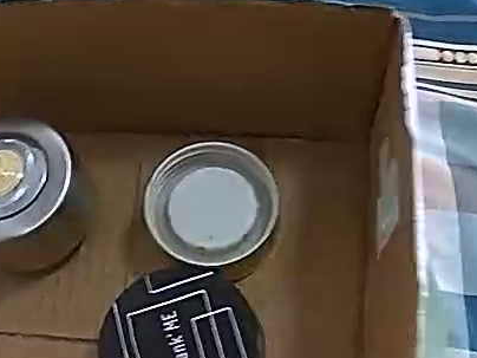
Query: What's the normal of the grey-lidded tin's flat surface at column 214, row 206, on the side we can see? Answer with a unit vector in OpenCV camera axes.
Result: x=-0.04, y=-0.39, z=-0.92
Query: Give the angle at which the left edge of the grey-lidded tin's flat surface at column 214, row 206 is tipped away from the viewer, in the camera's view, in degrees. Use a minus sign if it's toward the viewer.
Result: 4
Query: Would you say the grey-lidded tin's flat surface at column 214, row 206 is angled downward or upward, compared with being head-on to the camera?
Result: Up.
